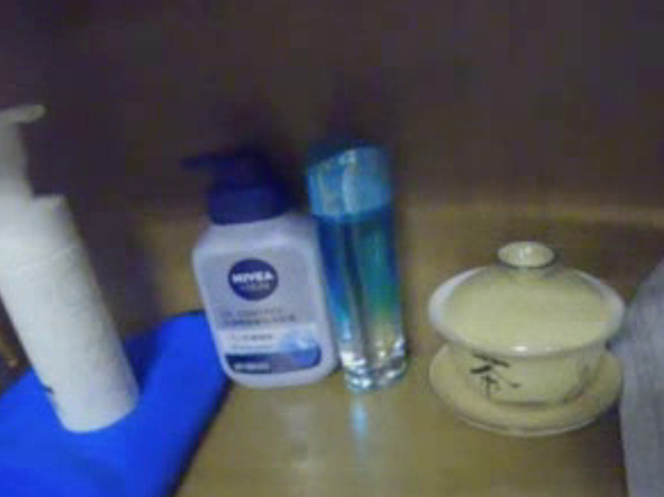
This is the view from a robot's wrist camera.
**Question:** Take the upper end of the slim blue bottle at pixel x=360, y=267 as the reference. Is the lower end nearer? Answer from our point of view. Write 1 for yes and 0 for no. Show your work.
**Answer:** Ends: lower x=378, y=389; upper x=344, y=146
Axis, upper to lower (right, down, forward): (0.13, 0.88, 0.47)
Result: 0

